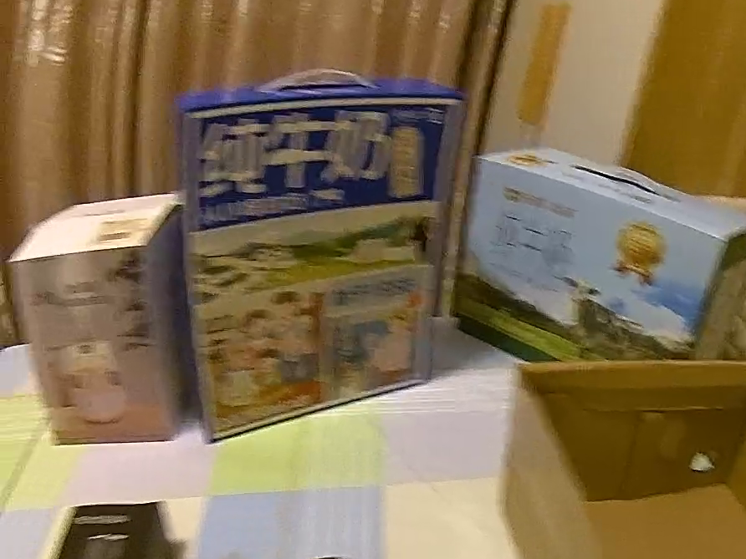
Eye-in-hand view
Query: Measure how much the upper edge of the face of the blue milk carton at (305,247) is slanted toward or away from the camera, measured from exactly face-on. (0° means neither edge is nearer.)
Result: toward by 19°
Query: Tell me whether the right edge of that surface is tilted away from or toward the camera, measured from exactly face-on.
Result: away
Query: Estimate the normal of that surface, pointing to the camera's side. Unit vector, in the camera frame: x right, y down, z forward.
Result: x=0.37, y=0.37, z=-0.85
